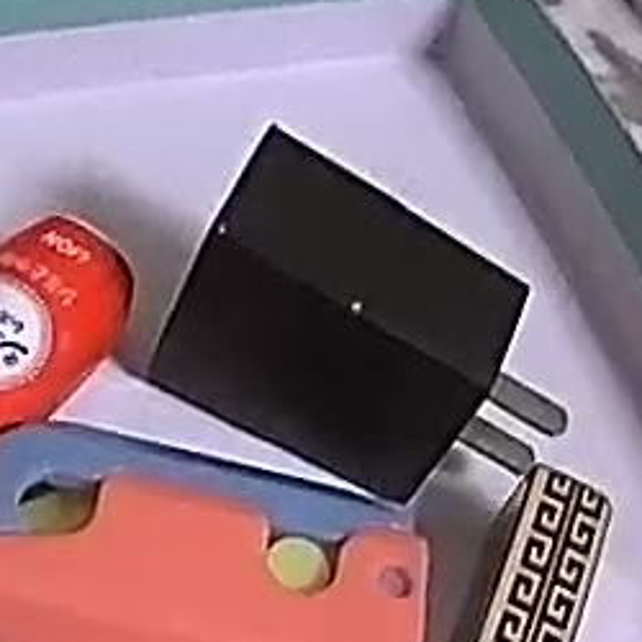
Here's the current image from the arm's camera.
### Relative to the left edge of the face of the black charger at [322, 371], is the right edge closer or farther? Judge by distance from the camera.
closer

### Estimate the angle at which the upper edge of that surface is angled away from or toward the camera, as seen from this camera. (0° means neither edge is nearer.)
44 degrees toward

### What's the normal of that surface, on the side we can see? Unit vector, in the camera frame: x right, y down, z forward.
(-0.28, 0.65, -0.71)

